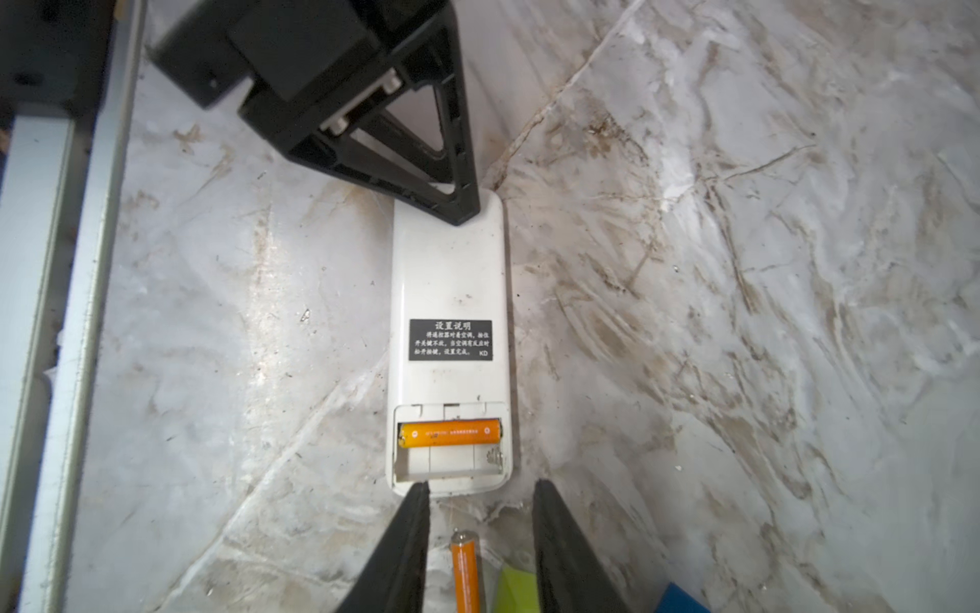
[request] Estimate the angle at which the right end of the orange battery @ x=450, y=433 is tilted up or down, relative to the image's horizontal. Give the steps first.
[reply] Ends: right x=501, y=430; left x=398, y=436
Result: 4° up
